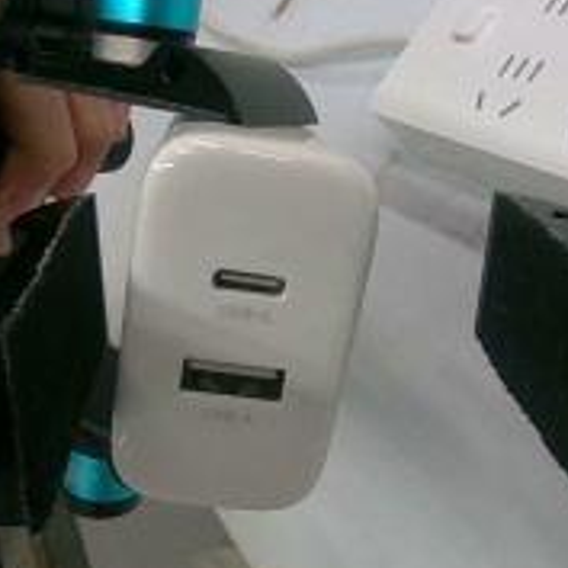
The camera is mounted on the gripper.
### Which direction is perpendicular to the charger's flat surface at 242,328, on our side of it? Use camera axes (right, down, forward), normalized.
[0.00, 0.31, -0.95]

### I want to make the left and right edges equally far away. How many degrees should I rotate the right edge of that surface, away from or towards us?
Turn it away from us by 4 degrees

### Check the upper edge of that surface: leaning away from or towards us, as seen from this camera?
Towards

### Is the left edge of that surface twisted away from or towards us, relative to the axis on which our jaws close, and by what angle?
Away by 4 degrees

